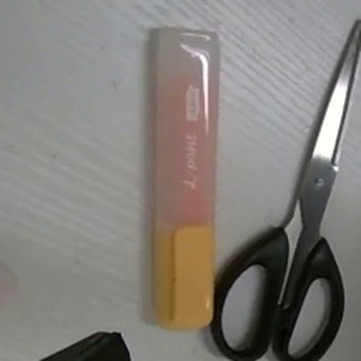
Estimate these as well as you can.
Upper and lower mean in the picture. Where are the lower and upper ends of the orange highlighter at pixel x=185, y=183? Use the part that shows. x=181, y=328 and x=189, y=29
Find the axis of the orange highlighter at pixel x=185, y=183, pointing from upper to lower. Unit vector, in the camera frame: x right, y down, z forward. (-0.04, 0.99, 0.09)
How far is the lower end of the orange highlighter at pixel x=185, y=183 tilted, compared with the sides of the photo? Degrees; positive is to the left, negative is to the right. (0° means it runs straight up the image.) 2
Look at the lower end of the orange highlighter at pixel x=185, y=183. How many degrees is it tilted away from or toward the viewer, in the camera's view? Away from the viewer by 6 degrees.
